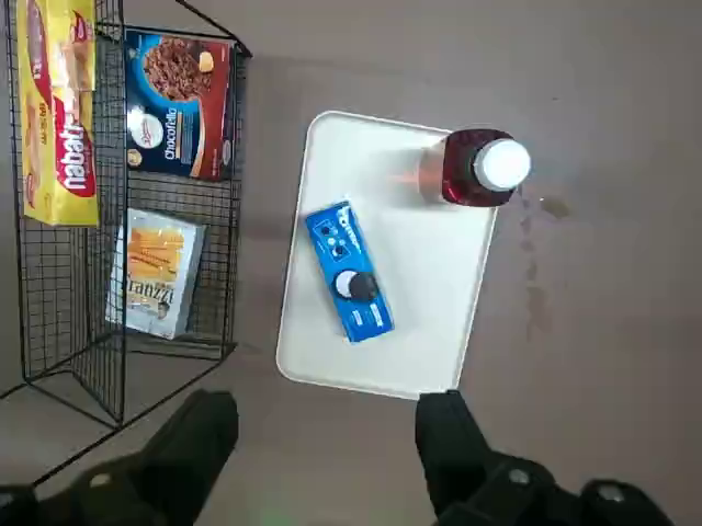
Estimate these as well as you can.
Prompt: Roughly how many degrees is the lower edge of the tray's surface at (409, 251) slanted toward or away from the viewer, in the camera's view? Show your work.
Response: Normal (right, down, forward): [-0.02, 0.18, -0.98]
Result: Away by 9 degrees.

